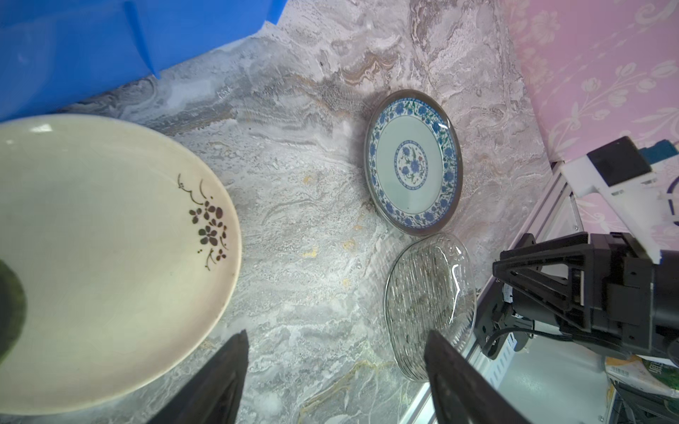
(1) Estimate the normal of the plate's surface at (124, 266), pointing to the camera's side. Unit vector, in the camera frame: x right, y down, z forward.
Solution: [0.49, -0.01, -0.87]
